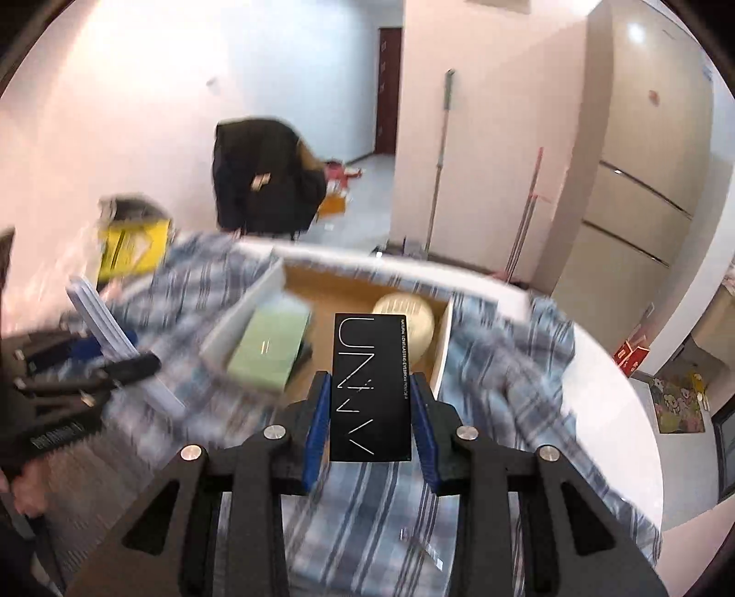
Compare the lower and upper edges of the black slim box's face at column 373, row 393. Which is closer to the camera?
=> Lower
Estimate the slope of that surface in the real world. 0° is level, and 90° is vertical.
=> 19 deg
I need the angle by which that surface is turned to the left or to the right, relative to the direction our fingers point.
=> 1 deg right
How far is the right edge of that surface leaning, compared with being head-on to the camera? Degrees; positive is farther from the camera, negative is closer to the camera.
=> 2
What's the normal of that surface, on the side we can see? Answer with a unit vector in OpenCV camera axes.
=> [0.02, -0.49, -0.87]
